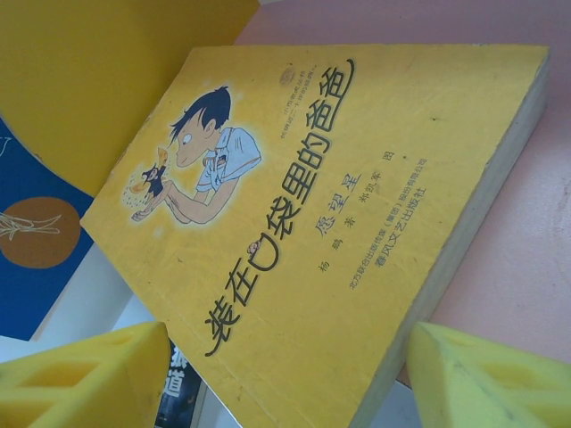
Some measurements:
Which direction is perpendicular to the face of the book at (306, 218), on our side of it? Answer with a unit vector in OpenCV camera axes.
(-0.56, -0.37, -0.74)
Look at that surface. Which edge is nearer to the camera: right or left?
Right.
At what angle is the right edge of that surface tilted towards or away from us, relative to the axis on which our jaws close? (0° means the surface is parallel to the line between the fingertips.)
Towards by 34 degrees.
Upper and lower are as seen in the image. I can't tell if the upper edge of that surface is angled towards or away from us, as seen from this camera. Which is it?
Away.
